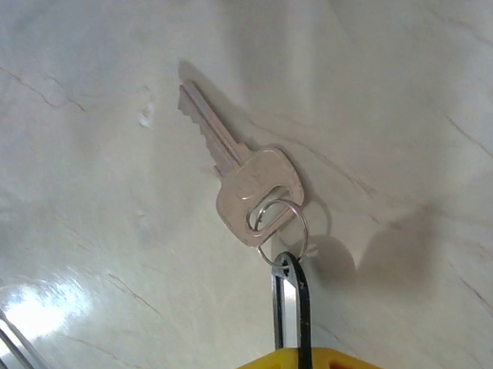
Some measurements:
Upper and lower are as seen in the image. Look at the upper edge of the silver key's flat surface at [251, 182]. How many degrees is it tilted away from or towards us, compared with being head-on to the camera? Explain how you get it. Normal (right, down, forward): (-0.69, 0.03, -0.73)
Result: towards by 2°
